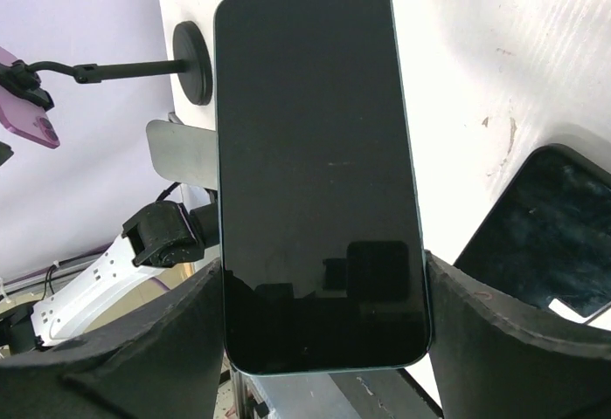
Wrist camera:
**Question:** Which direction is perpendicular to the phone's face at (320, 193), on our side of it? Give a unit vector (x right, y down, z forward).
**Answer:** (-0.10, -0.09, -0.99)

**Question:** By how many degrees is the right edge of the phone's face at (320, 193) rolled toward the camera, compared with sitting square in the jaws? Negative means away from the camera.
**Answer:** 2

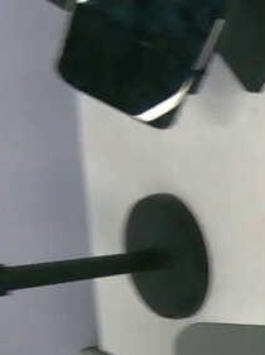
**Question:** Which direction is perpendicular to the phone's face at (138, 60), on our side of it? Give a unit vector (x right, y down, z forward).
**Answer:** (-0.27, 0.54, -0.80)

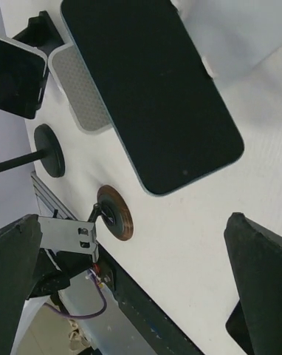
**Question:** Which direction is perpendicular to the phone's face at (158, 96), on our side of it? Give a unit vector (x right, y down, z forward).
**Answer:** (0.12, -0.08, -0.99)

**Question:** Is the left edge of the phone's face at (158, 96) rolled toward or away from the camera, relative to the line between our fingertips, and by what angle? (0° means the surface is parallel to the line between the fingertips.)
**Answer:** toward by 7°

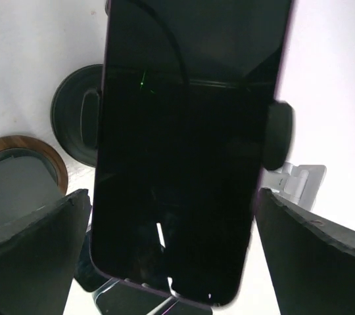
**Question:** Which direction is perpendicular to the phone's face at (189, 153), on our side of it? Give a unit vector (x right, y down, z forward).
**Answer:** (-0.21, 0.19, -0.96)

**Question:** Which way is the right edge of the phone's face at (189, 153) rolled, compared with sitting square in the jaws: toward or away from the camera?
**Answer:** toward

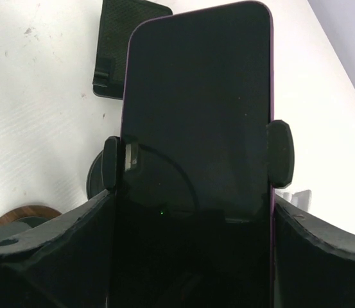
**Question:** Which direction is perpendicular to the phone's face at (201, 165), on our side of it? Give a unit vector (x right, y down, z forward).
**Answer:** (-0.38, -0.15, -0.91)

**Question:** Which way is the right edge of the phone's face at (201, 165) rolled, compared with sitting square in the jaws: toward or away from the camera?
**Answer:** toward

